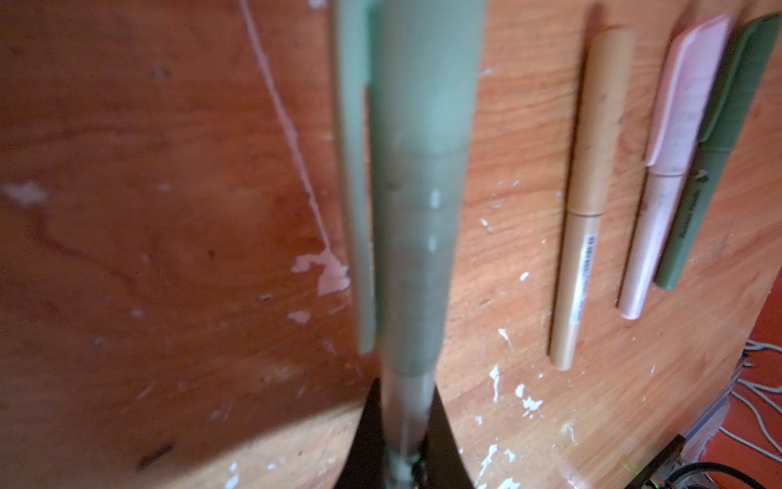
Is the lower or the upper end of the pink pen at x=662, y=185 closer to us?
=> upper
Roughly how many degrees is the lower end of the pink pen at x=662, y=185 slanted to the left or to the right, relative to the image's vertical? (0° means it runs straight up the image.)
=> 14° left
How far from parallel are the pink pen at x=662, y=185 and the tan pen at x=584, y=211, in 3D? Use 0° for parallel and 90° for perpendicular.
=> 2°
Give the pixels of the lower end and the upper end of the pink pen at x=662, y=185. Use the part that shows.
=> x=628, y=319 and x=702, y=19
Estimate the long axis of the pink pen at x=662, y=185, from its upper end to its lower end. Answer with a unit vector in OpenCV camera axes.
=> x=0.15, y=0.89, z=0.43
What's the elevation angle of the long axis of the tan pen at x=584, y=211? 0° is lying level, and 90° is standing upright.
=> 1°
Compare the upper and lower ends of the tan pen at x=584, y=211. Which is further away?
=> lower
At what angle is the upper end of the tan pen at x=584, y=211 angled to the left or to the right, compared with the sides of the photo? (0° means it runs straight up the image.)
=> 10° right
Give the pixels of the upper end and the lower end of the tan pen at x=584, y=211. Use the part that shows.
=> x=614, y=27 and x=557, y=368
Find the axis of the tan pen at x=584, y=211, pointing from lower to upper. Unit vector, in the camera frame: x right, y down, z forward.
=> x=-0.11, y=-0.90, z=-0.43
